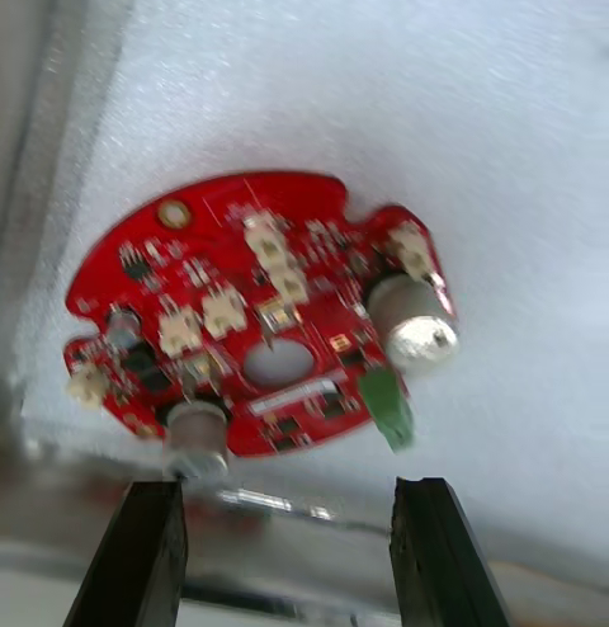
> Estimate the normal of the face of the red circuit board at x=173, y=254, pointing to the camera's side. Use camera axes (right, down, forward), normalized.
(0.14, 0.65, -0.74)
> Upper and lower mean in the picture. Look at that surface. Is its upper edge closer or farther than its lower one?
Closer
